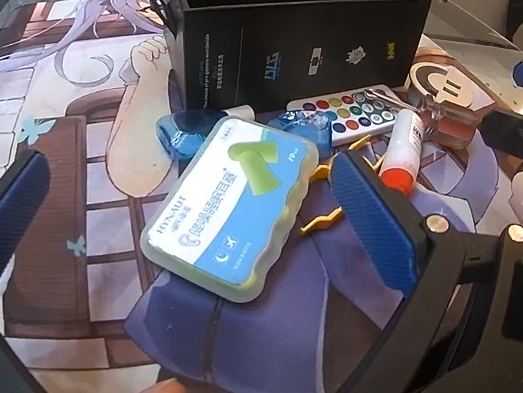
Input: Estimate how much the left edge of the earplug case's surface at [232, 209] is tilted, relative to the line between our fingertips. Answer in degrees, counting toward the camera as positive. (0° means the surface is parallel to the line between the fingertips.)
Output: -5
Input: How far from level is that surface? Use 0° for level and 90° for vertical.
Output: 9 degrees
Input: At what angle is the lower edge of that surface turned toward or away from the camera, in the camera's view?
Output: toward by 24 degrees
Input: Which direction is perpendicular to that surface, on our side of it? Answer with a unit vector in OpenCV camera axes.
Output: (0.09, -0.44, -0.89)
